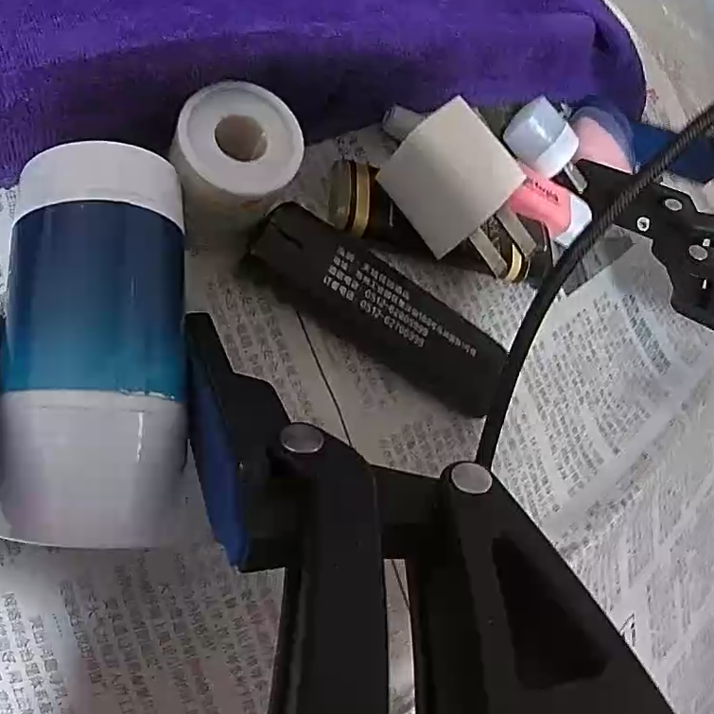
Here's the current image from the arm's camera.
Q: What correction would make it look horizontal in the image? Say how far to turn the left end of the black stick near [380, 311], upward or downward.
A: Turn it 35 degrees downward.
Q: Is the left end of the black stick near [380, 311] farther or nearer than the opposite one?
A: Nearer.
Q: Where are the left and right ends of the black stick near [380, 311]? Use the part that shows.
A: [257, 228] and [499, 395]
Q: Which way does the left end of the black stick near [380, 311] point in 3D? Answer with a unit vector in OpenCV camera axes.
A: (-0.79, -0.53, -0.33)
